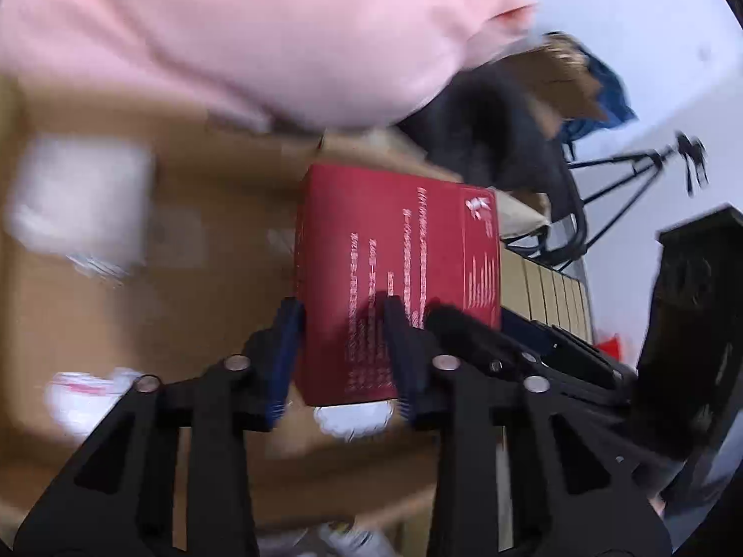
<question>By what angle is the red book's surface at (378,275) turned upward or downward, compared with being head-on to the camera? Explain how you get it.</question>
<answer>Normal (right, down, forward): (0.42, -0.12, -0.90)
Result: 9 deg upward</answer>
